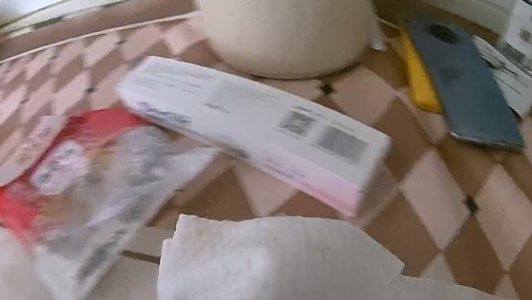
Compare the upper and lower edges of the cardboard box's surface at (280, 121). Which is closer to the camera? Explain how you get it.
Normal (right, down, forward): [-0.09, -0.59, -0.80]
Result: Lower.
